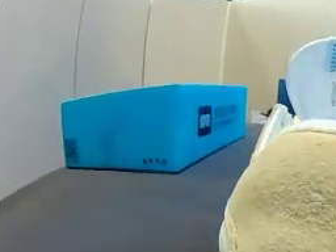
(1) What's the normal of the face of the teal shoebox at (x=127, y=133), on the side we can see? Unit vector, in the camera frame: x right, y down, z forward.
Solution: x=-0.53, y=0.15, z=-0.84
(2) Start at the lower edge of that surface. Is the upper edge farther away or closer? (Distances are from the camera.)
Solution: Closer.
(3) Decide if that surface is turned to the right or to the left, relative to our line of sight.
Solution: To the left.
